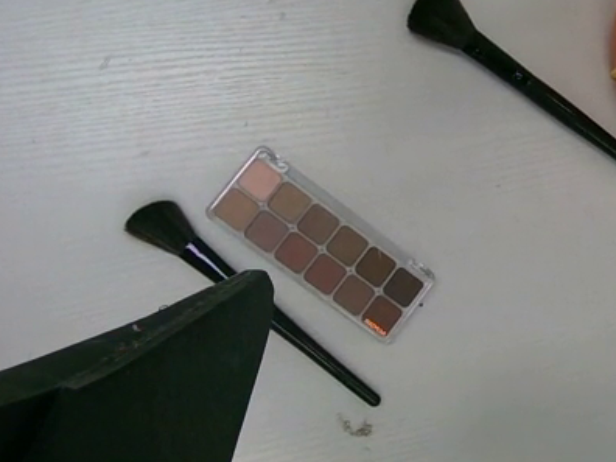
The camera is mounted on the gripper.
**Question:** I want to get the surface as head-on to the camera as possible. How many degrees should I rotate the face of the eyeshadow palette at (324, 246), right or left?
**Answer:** turn it 1 degree right

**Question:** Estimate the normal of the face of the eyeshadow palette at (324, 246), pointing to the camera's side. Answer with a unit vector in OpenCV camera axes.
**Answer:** [-0.05, -0.02, -1.00]

